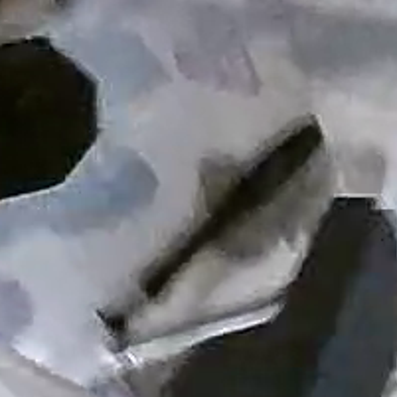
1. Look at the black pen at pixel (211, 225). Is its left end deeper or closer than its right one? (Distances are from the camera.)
Closer
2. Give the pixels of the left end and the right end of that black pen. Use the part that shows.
(105, 323) and (319, 126)
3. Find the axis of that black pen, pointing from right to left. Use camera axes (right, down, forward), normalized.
x=-0.68, y=0.61, z=-0.40
